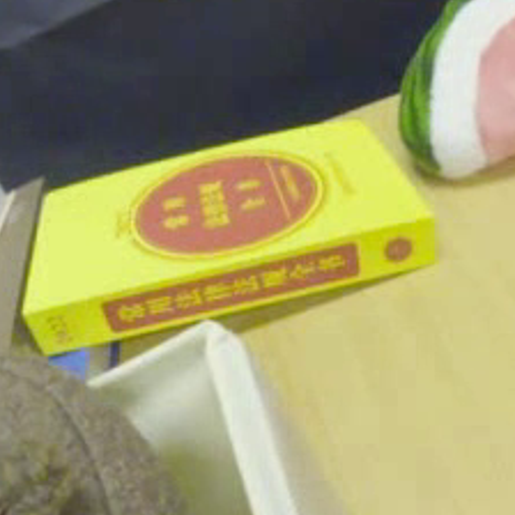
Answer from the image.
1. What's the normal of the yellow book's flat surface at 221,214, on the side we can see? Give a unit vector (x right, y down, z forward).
x=-0.21, y=-0.76, z=-0.61
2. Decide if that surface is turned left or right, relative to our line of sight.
left
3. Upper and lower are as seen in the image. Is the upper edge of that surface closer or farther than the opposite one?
farther
